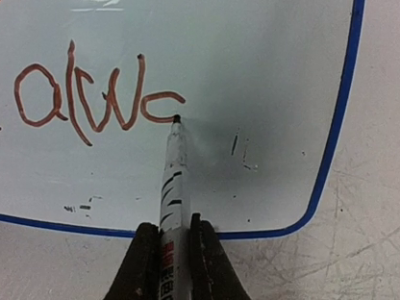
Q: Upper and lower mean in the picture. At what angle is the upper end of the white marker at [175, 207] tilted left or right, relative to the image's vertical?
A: 1° right
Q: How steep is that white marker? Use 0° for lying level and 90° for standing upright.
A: 31°
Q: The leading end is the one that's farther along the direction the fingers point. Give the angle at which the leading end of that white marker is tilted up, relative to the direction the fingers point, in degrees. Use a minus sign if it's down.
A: -6
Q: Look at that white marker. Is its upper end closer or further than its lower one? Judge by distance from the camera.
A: further
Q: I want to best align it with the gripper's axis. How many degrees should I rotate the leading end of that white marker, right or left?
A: turn it 1° left
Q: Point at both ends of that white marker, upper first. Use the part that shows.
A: [176, 115] and [173, 299]
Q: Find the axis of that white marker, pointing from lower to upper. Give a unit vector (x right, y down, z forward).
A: [-0.06, -0.56, 0.83]
